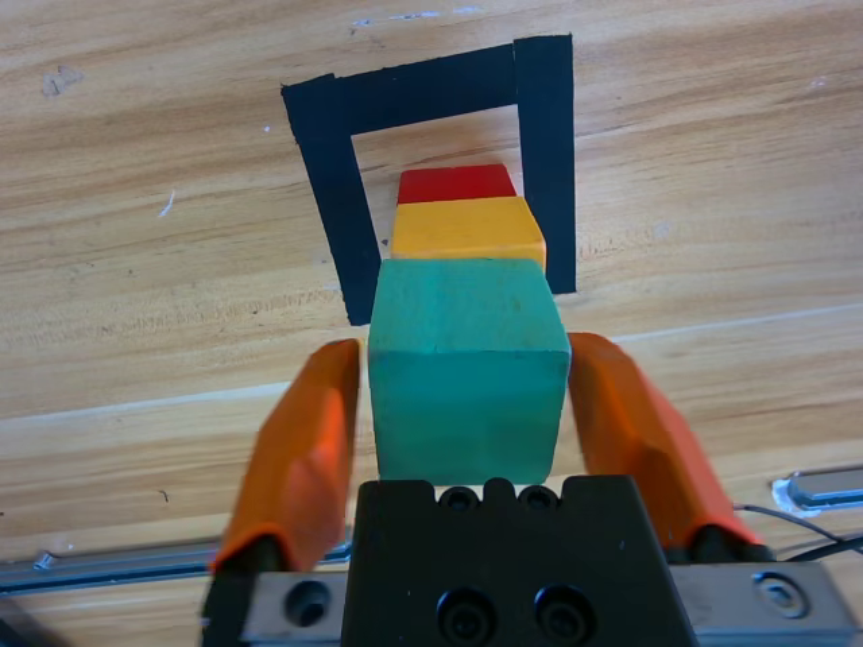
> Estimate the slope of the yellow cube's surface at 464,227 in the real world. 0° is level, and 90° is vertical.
89 degrees
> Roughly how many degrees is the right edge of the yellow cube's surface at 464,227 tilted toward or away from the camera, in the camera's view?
6 degrees toward
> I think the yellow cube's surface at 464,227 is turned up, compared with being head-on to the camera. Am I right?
Yes
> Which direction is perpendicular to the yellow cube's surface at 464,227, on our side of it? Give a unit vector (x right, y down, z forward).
(-0.07, -0.84, -0.53)
